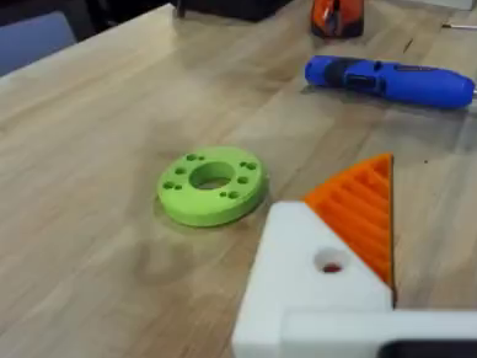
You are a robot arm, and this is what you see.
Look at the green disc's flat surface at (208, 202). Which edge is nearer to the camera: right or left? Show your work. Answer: Normal (right, down, forward): (-0.16, -0.74, -0.65)
Result: Right
